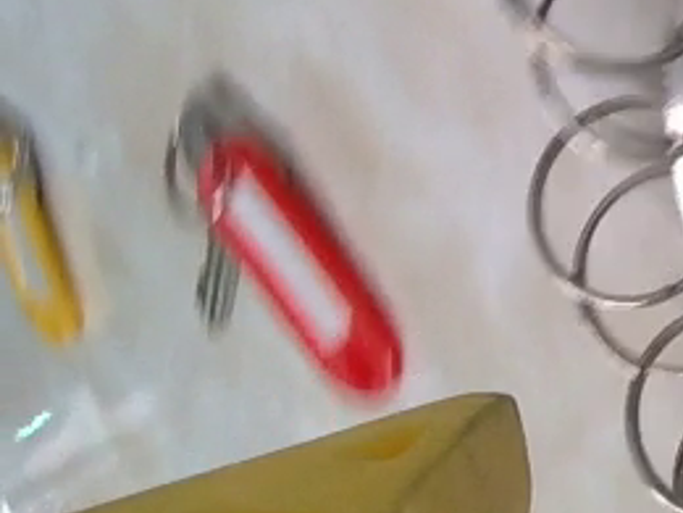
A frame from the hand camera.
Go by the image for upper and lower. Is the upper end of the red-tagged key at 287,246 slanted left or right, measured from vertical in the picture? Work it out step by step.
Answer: Ends: upper 184,96; lower 387,389
Result: left
